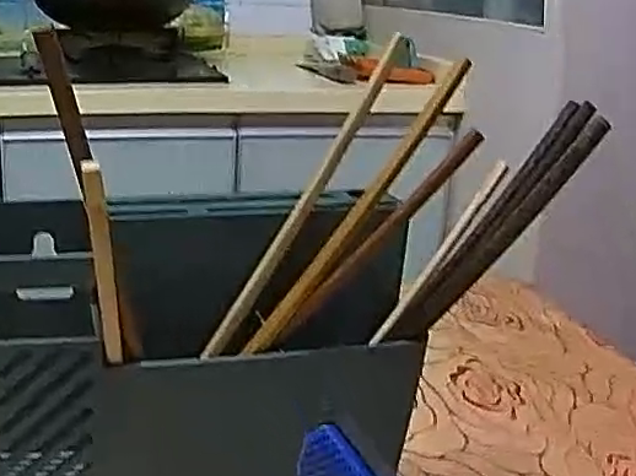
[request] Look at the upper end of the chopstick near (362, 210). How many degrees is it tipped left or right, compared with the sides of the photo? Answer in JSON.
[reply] {"direction": "right", "degrees": 36}
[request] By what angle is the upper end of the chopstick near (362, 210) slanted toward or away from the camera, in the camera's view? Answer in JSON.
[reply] {"direction": "toward", "degrees": 3}
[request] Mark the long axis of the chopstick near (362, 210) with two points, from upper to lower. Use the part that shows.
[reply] (466, 57) and (248, 357)
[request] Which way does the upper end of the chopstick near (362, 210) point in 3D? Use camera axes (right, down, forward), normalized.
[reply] [0.61, -0.79, -0.12]
